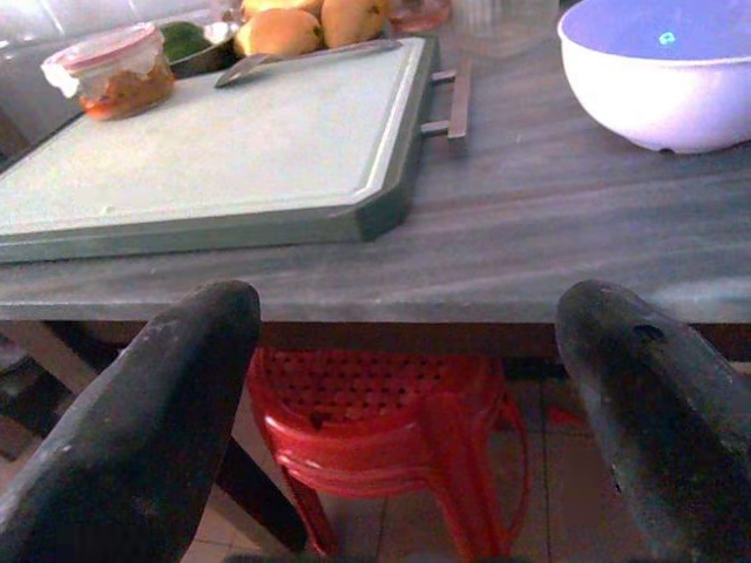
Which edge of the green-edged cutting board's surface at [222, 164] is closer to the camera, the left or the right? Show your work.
Normal (right, down, forward): x=-0.23, y=-0.71, z=-0.66
Result: the right edge
